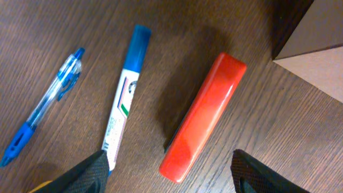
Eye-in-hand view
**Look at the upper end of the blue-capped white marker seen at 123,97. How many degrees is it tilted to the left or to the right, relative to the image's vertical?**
15° to the right

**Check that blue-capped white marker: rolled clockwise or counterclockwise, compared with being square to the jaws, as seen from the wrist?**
Clockwise

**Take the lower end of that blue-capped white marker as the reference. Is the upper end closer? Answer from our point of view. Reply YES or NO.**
YES

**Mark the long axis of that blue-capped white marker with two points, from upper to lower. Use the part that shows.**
143,26 and 103,172

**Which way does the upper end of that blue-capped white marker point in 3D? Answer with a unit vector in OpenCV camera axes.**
x=0.29, y=-0.95, z=-0.10

